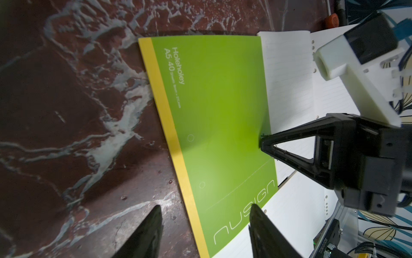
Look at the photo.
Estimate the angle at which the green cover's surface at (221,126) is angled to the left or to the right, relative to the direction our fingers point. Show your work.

Normal (right, down, forward): (0.55, 0.07, -0.83)
Fingers: (-0.01, -0.46, 0.89)
Result: 35° to the right

